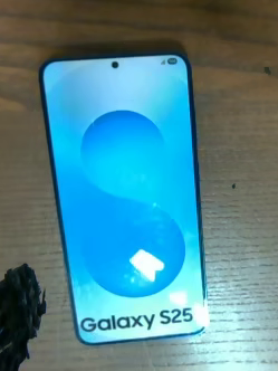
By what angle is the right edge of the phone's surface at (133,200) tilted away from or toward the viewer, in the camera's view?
6 degrees toward

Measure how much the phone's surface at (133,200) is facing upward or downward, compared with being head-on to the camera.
14 degrees down

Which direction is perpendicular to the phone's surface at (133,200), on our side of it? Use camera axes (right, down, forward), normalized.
(-0.09, 0.21, -0.97)

